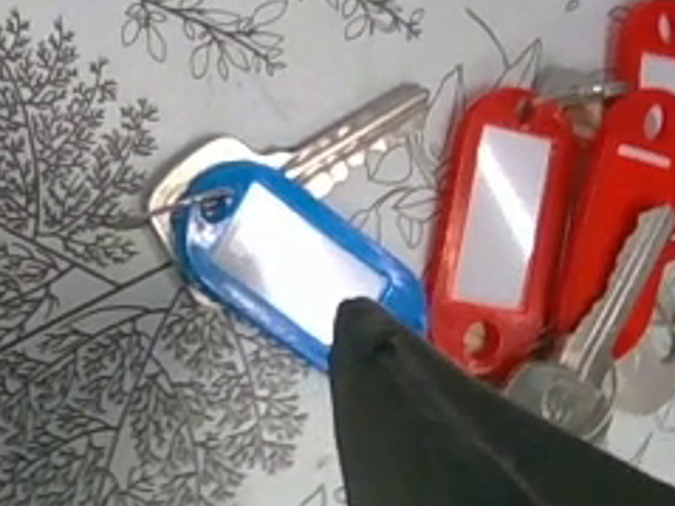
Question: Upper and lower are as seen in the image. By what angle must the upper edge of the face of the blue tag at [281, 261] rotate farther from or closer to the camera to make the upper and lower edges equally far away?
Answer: 0°.

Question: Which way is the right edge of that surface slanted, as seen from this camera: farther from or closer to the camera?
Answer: Farther.

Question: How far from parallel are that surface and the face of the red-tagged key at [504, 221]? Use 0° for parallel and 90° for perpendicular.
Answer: 8°.

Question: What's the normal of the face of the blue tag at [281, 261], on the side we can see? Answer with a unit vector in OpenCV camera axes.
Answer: x=0.50, y=-0.01, z=-0.87

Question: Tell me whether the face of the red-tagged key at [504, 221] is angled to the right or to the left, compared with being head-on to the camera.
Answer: Right.

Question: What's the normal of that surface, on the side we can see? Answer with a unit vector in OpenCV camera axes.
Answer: x=0.39, y=0.04, z=-0.92

